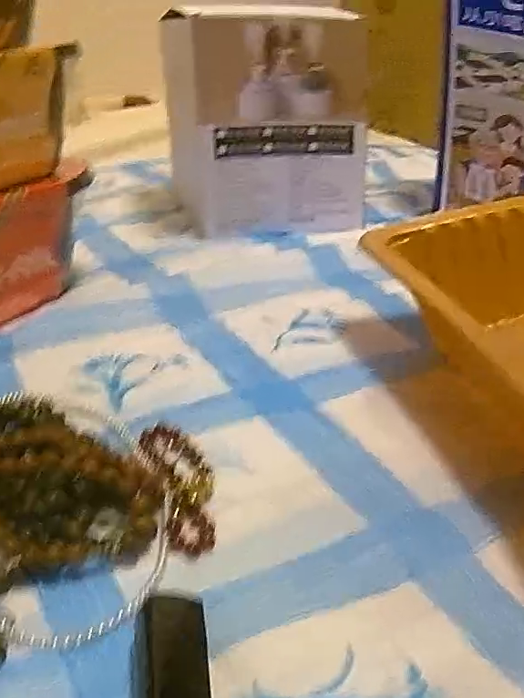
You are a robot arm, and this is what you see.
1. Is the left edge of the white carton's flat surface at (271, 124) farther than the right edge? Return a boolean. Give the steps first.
Normal (right, down, forward): (0.26, 0.43, -0.87)
Result: false
